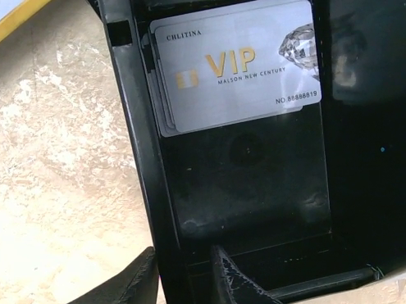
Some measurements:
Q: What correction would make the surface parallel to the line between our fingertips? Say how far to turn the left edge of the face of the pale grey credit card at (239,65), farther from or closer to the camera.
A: turn it 8° farther from the camera
